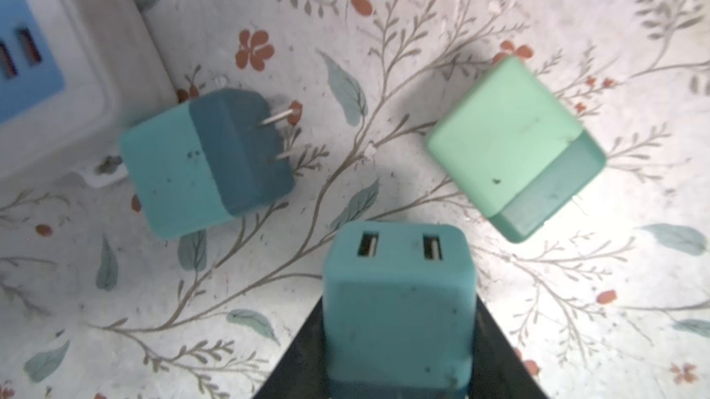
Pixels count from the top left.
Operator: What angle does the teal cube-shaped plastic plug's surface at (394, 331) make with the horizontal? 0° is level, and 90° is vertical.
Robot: 6 deg
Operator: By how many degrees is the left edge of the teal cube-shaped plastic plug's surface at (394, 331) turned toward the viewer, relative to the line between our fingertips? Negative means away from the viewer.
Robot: -3
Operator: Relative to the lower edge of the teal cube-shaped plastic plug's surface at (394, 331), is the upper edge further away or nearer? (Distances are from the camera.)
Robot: Nearer
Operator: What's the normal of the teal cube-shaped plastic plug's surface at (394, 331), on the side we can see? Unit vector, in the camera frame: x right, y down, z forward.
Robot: (-0.18, 0.38, -0.91)
